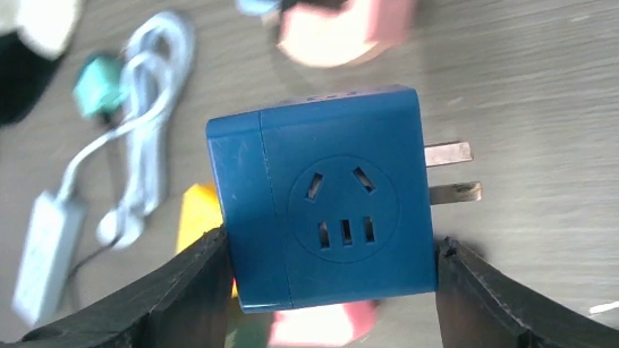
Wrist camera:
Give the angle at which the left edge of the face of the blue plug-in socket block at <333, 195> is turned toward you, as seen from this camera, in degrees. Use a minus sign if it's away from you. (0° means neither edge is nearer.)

-4

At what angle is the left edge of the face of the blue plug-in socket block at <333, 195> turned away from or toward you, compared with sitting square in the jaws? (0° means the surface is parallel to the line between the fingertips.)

away from me by 2 degrees

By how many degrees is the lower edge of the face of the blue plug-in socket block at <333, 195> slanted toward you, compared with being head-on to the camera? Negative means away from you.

-14

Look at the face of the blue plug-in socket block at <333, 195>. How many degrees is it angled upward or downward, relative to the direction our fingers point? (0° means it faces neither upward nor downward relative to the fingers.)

upward by 37 degrees

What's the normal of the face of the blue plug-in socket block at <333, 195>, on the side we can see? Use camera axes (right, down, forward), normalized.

x=-0.11, y=0.20, z=-0.97

